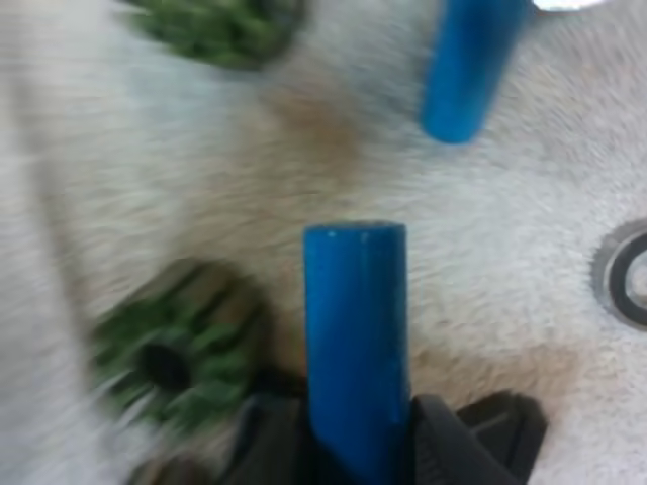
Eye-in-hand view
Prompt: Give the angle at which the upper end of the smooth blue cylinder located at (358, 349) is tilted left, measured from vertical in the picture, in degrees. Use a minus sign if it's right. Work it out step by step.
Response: Ends: upper (352, 223); lower (365, 484)
Result: 3

